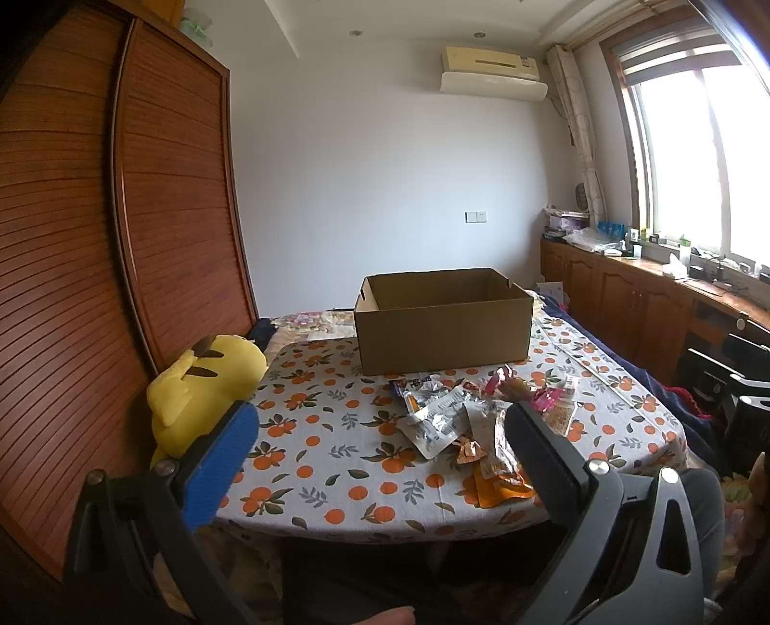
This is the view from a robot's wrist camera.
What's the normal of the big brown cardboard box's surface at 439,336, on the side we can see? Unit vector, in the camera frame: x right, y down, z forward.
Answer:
[0.00, 0.40, -0.92]
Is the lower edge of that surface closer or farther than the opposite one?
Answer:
farther
